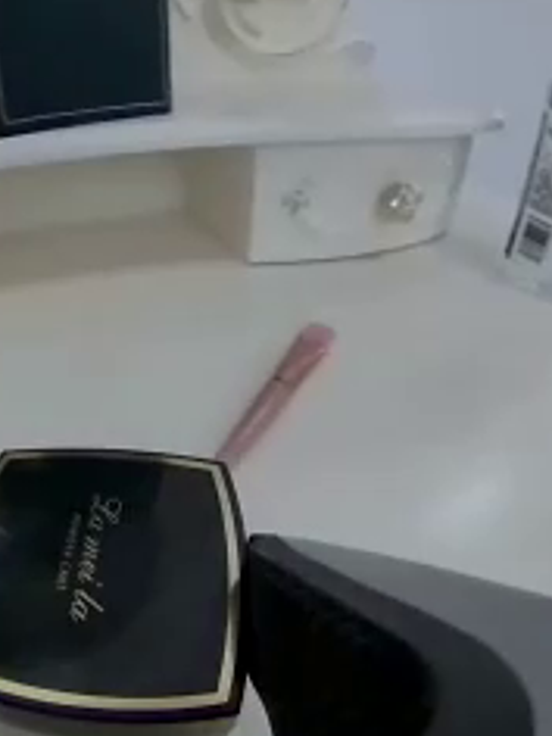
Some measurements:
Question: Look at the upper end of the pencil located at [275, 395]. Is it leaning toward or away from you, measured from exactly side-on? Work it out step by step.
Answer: Ends: upper [325, 324]; lower [224, 463]
Axis, lower to upper (right, down, forward): (0.41, -0.55, 0.73)
Result: Away from me.

